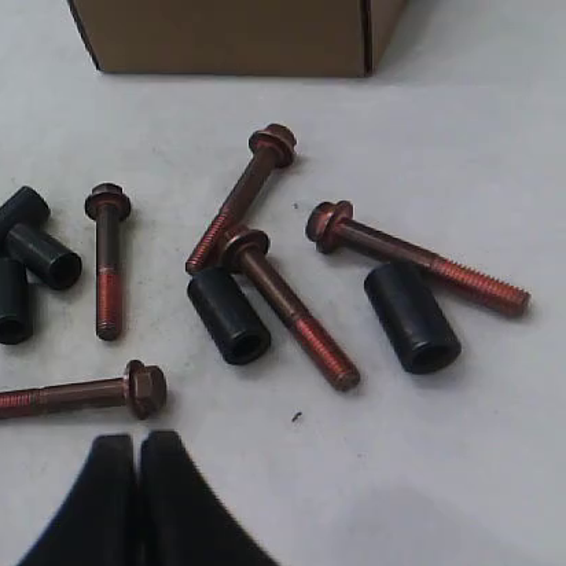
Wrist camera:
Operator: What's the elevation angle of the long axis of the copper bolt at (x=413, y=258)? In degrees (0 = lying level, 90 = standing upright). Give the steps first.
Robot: Ends: right (x=528, y=304); left (x=310, y=216)
Axis, left to right (right, down, forward): x=0.82, y=0.41, z=-0.39
Up: x=-0.14, y=-0.62, z=-0.77
Result: 4°.
